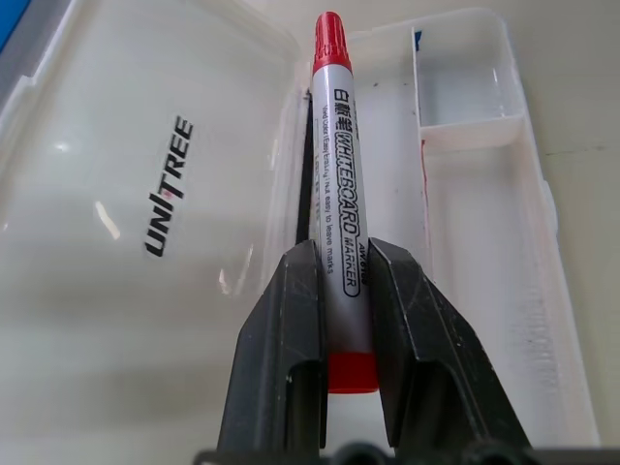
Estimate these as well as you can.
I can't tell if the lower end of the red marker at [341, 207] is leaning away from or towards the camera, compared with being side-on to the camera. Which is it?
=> Towards the camera
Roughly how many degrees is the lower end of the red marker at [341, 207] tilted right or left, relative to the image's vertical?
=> 3 deg right
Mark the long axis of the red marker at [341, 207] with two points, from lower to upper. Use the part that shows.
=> [351, 392] and [330, 11]
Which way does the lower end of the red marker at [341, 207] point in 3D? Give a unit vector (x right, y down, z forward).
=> (0.02, 0.92, -0.39)
